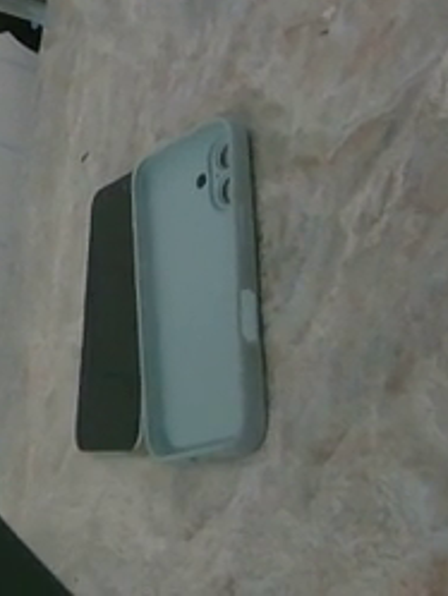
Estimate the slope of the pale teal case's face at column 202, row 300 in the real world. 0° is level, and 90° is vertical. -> 3 deg
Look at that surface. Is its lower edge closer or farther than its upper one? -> Closer
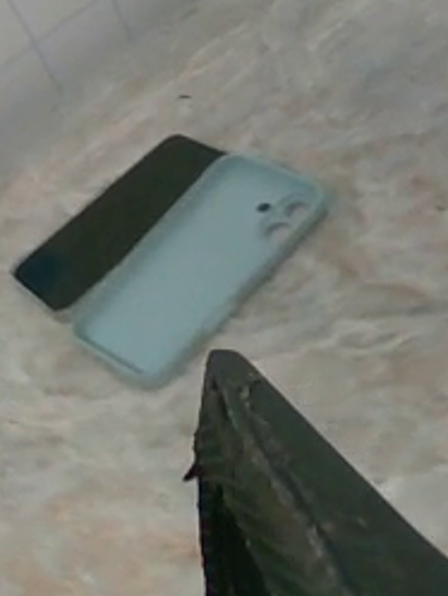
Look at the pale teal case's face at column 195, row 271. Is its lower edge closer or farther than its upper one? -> Closer
